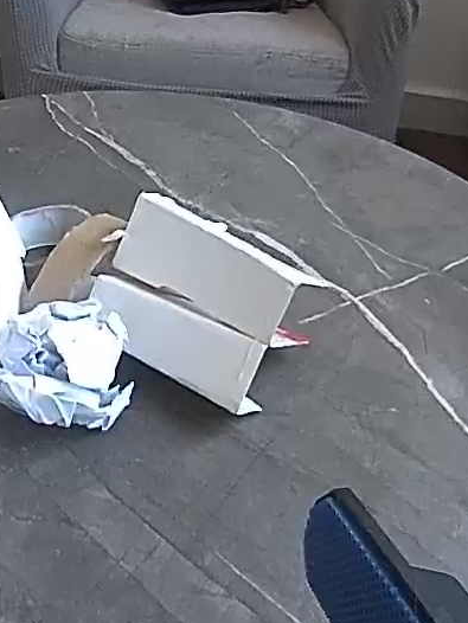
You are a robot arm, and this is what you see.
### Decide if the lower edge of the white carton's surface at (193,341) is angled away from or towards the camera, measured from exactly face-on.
Towards

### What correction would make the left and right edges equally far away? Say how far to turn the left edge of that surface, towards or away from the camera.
Turn it towards the camera by 22°

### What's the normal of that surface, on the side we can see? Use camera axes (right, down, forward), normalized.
(-0.33, -0.19, -0.93)

